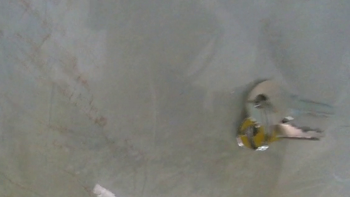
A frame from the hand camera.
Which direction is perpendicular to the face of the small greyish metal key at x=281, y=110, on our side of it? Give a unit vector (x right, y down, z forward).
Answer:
[0.14, 0.27, -0.95]
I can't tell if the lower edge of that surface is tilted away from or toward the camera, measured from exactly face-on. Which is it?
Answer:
away
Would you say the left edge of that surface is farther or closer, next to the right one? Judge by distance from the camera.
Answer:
closer
